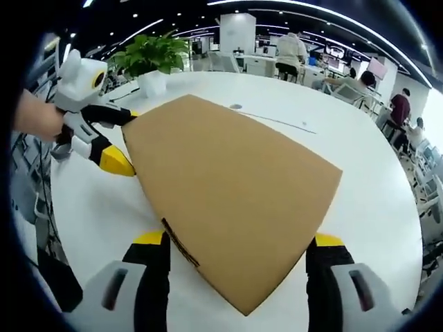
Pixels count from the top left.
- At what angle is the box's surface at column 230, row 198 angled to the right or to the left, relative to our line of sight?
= 2 deg left
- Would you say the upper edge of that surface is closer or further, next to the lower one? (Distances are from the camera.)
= further
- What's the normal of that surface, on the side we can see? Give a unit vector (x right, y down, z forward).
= (-0.08, -0.68, -0.72)
